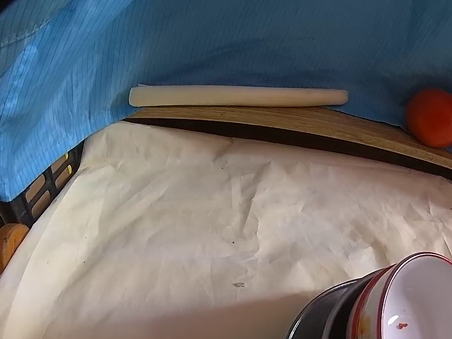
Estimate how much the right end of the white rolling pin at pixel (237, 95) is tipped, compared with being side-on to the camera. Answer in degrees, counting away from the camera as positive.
7
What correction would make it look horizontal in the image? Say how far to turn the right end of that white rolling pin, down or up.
turn it up by 1 degree
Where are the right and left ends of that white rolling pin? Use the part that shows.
(347, 104) and (128, 102)
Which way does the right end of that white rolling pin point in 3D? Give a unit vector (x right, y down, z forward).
x=1.00, y=-0.01, z=0.08
